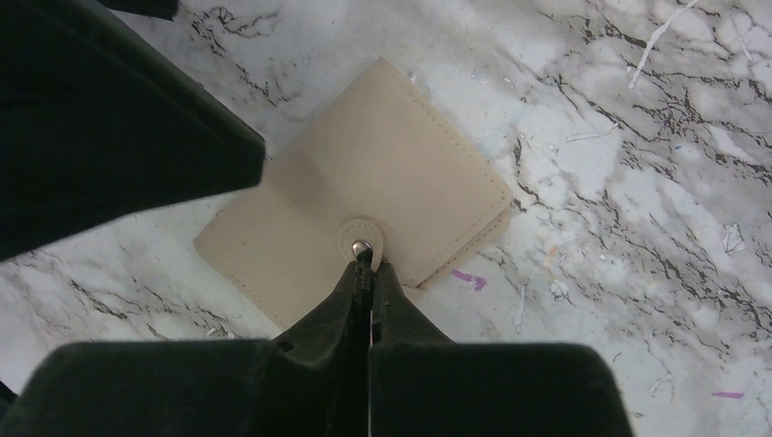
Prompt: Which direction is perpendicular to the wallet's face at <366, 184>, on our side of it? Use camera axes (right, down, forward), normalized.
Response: x=-0.11, y=0.13, z=-0.99

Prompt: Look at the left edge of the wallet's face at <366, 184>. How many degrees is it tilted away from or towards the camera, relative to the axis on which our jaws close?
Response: Away from the camera by 5 deg

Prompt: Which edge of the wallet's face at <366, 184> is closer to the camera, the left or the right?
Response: The right edge

